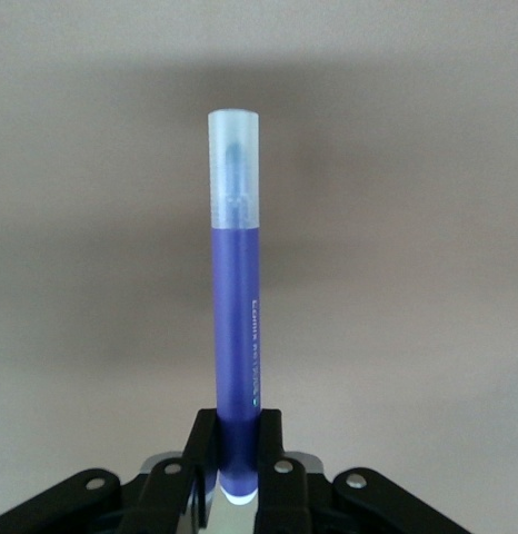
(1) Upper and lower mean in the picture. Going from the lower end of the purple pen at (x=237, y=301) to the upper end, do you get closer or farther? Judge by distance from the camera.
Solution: closer
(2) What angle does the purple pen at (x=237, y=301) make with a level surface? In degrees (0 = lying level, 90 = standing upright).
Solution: 24°
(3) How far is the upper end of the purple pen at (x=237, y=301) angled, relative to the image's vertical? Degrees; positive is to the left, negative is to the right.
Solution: 1
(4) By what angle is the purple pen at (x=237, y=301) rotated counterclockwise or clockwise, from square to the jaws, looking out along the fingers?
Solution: 0°
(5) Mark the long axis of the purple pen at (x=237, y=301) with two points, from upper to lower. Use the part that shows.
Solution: (x=233, y=109) and (x=241, y=504)
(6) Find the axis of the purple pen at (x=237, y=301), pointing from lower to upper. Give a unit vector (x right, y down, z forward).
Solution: (-0.01, -0.99, -0.11)
